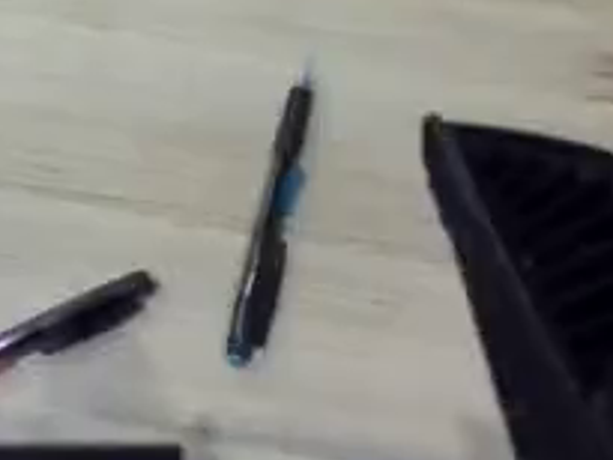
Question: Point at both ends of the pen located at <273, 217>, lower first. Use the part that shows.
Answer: <241, 367> and <304, 72>

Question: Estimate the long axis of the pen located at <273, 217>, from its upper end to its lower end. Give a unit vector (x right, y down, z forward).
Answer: (-0.19, 0.92, -0.33)

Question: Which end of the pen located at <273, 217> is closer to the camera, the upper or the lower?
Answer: The lower end.

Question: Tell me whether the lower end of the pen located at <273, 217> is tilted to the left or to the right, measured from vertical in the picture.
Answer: To the left.

